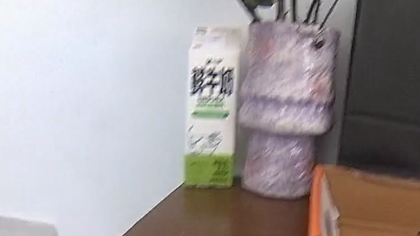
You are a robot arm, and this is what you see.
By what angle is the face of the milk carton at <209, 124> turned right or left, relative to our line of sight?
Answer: Left by 4 deg.
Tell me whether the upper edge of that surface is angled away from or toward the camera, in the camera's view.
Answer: Toward the camera.
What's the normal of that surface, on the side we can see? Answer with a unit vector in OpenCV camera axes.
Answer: [-0.07, 0.13, -0.99]
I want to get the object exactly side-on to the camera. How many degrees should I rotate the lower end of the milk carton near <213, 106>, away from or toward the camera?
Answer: Turn it toward the camera by 6 deg.
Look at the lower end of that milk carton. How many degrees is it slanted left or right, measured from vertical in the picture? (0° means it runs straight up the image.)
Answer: Left by 3 deg.
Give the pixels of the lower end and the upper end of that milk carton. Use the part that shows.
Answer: <210, 186> and <219, 27>
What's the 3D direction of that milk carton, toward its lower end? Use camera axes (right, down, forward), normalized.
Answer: [-0.03, 0.99, 0.13]
